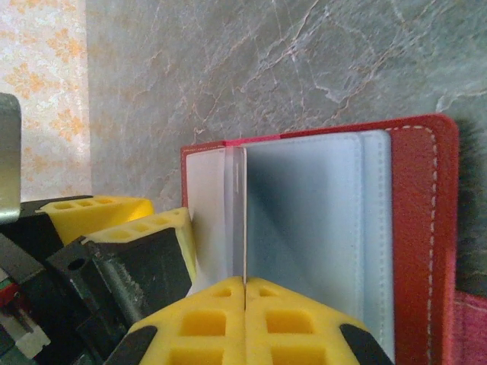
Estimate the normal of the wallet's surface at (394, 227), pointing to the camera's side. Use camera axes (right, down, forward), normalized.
[-0.66, 0.06, -0.75]
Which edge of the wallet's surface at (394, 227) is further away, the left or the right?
the left edge
